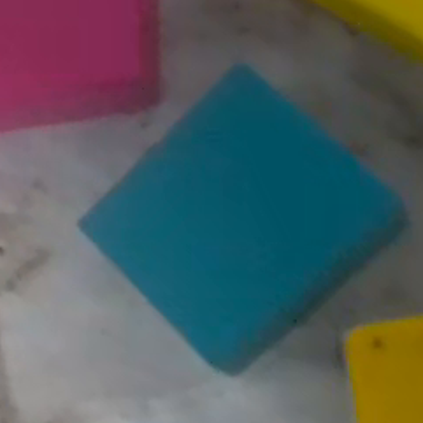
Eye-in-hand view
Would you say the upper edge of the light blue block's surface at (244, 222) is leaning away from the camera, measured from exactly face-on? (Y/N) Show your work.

Normal (right, down, forward): [-0.18, -0.19, -0.96]
Result: Y

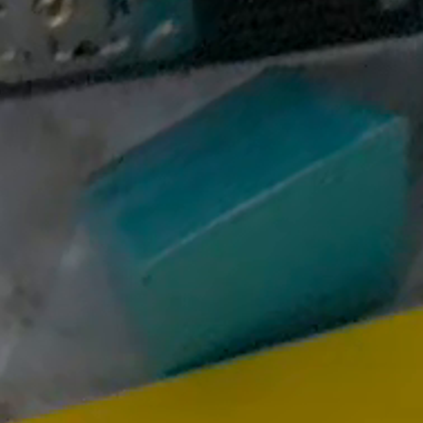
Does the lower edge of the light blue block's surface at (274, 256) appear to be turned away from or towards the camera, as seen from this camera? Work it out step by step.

Normal (right, down, forward): [0.38, 0.75, -0.55]
Result: away

